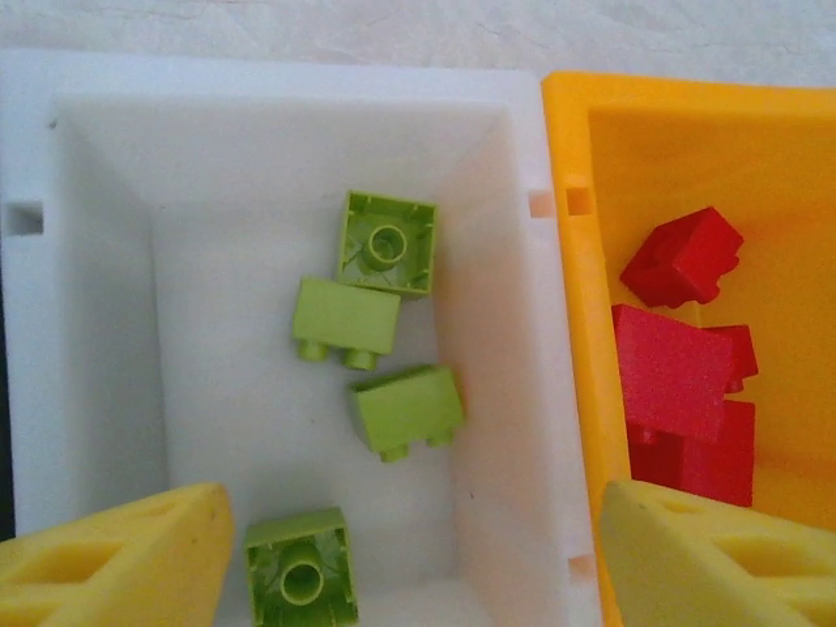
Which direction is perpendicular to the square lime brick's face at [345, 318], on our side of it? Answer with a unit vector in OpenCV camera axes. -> [0.15, 0.03, -0.99]
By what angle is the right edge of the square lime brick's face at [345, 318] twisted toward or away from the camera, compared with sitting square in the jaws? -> 8° away from the camera.
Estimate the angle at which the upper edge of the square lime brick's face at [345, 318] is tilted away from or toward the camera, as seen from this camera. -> 2° toward the camera.
